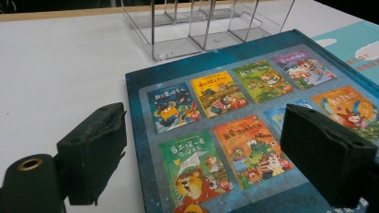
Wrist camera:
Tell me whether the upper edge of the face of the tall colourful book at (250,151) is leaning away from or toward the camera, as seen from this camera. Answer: Away
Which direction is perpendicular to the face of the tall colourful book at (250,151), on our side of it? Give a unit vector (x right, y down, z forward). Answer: [-0.05, -0.63, -0.77]
